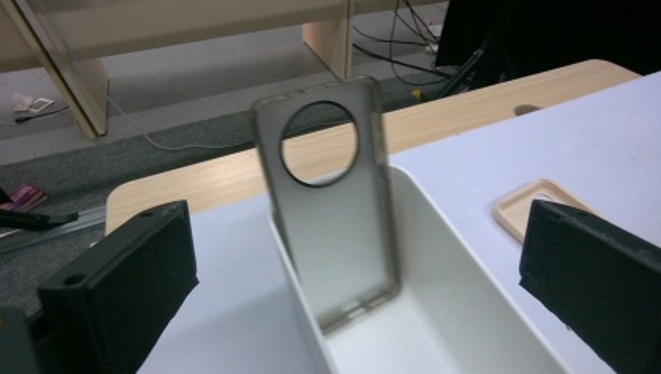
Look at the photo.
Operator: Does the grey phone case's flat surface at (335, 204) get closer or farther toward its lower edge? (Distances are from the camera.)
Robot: Farther
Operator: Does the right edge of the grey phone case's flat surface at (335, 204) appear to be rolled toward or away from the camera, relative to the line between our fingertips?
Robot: Away from the camera
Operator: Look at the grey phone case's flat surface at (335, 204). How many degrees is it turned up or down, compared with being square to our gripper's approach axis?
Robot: 1 deg up
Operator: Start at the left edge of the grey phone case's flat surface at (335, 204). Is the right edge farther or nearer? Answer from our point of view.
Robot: Farther
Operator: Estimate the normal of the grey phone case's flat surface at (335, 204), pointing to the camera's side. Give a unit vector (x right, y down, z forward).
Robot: (0.51, 0.24, -0.83)
